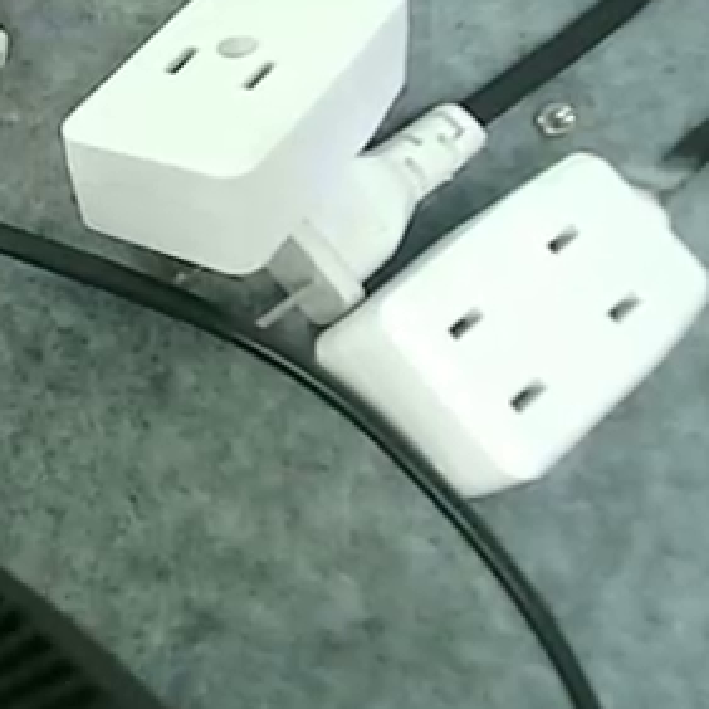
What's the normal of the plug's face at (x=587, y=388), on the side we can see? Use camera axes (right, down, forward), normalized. x=0.36, y=-0.20, z=-0.91
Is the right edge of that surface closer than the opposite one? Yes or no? No
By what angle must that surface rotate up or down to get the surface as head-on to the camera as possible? Turn it 12° down
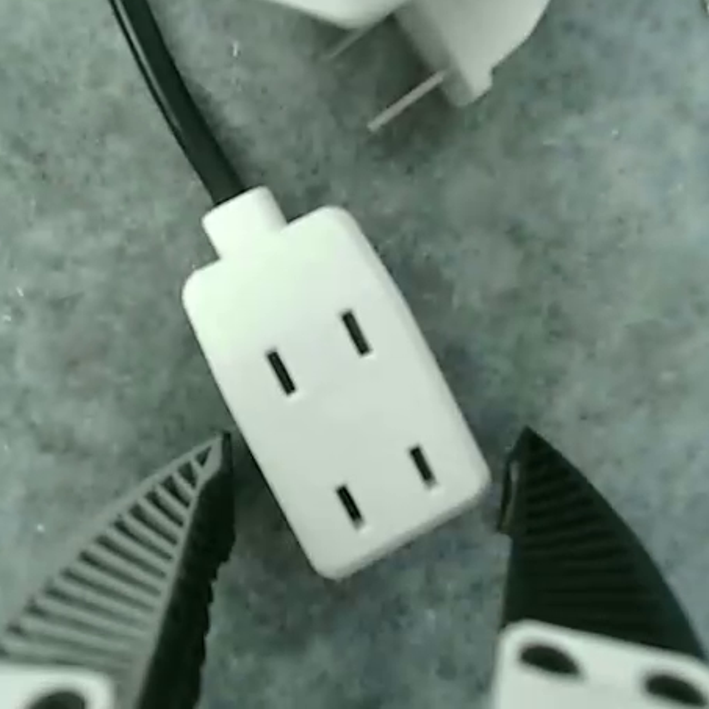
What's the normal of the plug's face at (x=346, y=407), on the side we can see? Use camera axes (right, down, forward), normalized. x=0.15, y=0.11, z=-0.98
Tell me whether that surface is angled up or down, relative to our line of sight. Down
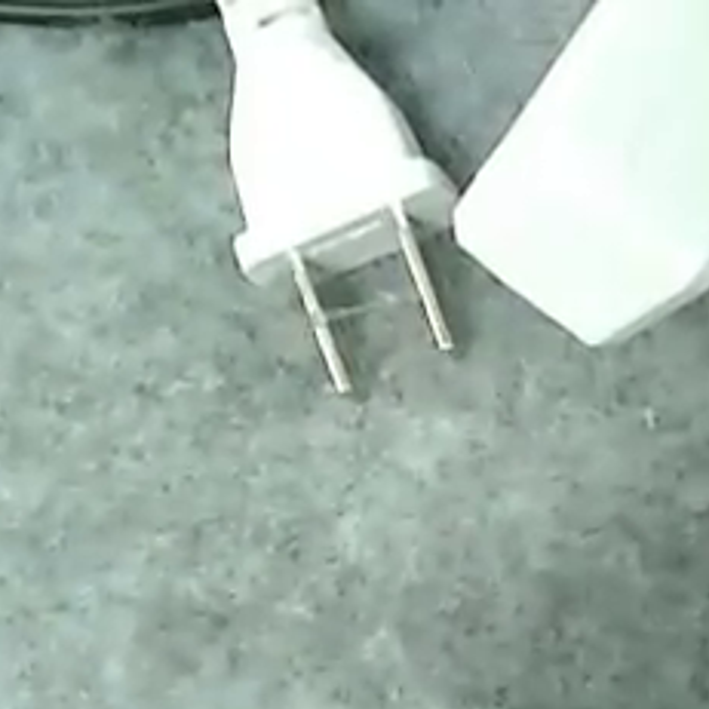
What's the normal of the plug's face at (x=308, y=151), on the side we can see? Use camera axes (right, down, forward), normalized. x=-0.47, y=-0.02, z=-0.88
